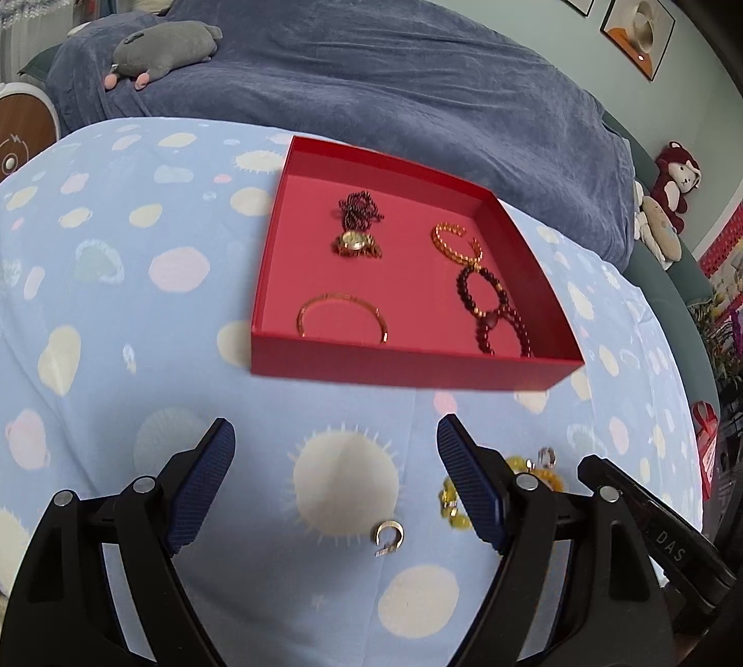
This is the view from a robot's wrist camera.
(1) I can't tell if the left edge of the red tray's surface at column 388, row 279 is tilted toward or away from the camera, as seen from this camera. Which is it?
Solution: Toward
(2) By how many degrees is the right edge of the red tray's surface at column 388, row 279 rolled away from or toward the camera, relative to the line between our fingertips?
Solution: Away by 12°
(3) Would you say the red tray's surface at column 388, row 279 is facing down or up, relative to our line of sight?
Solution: Up
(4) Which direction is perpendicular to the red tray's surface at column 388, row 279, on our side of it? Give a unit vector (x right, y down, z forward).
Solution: x=0.32, y=-0.54, z=-0.78
